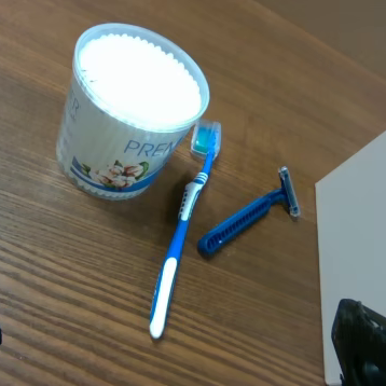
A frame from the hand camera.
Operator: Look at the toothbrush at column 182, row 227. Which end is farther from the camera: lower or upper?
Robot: Upper
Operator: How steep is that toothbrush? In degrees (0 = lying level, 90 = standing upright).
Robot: 1°
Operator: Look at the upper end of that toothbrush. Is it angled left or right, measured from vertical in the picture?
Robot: Right
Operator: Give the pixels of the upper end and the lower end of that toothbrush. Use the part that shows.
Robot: column 214, row 121 and column 149, row 337
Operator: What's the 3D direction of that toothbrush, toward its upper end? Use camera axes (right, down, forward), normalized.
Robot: (0.22, -0.74, 0.64)
